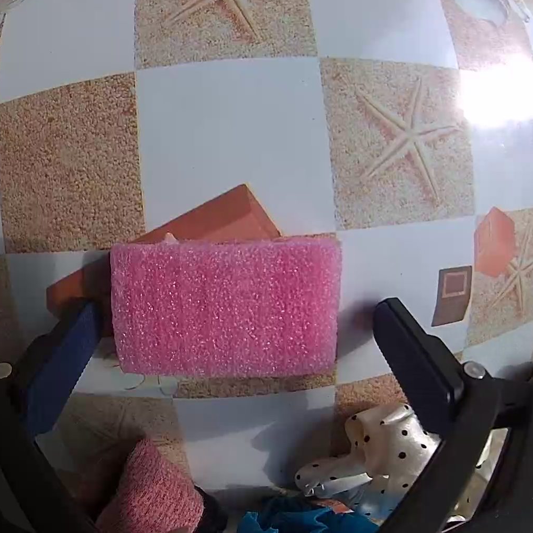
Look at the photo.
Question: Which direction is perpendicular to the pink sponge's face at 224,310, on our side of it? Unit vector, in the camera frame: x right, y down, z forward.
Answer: [0.07, 0.21, -0.98]

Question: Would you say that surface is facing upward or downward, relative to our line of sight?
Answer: downward

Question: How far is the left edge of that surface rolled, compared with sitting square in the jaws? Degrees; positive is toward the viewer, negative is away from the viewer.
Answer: -2

